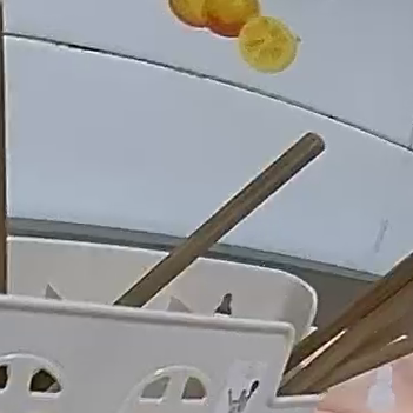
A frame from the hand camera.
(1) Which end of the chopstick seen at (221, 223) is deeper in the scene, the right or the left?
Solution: left
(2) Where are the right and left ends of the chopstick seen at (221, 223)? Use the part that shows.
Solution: (321, 137) and (121, 311)
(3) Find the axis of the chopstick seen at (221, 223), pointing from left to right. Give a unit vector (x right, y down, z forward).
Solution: x=0.73, y=-0.66, z=-0.17
